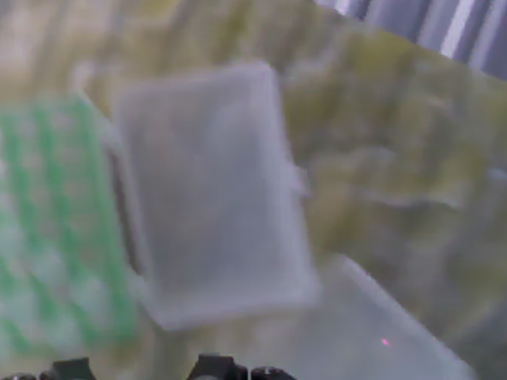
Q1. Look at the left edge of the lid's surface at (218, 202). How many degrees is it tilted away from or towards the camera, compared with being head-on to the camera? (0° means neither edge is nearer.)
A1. 5 degrees towards the camera

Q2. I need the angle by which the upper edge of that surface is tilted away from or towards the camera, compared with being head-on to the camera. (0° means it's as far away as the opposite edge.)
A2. 3 degrees towards the camera

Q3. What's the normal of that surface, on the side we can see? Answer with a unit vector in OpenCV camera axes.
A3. x=0.14, y=0.03, z=-0.99

